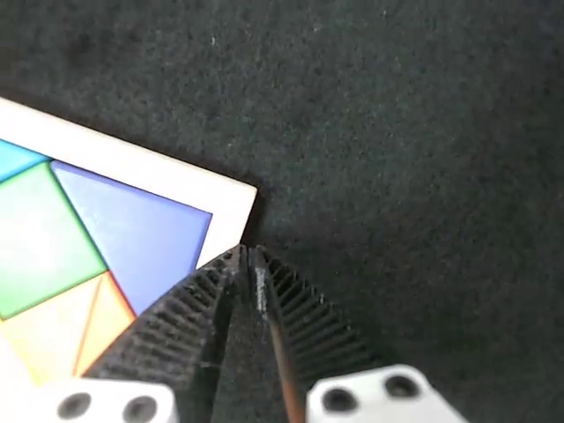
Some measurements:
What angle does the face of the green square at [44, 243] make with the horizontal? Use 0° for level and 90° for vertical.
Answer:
1°
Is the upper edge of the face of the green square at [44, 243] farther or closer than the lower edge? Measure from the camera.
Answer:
Closer
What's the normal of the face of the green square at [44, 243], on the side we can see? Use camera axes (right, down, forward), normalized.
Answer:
(0.01, 0.16, -0.99)
